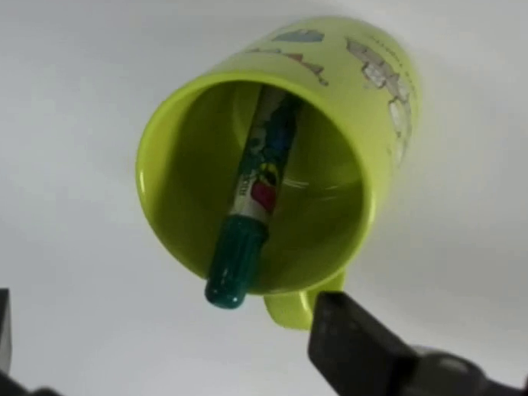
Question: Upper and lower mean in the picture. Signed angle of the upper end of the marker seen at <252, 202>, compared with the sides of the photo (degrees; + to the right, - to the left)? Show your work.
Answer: Ends: upper <287, 90>; lower <219, 307>
Result: 17

